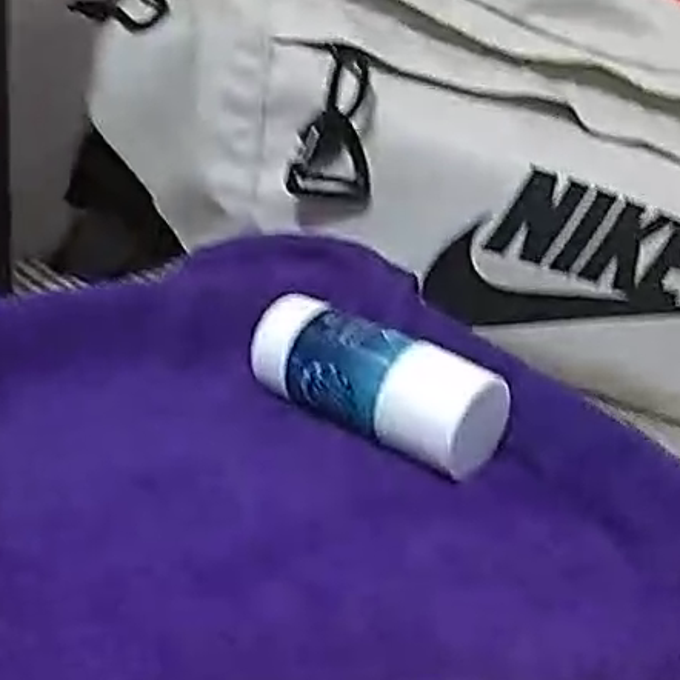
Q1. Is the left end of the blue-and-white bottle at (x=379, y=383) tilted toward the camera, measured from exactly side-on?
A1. no

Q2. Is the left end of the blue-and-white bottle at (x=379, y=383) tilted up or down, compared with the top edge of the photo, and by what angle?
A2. up by 25 deg

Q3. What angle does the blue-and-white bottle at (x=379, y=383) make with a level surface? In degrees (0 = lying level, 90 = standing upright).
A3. 0 deg

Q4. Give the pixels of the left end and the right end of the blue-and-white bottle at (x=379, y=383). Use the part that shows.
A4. (x=254, y=329) and (x=501, y=444)

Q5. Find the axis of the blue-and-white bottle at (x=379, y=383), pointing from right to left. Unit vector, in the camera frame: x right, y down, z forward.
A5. x=-0.80, y=-0.34, z=0.49

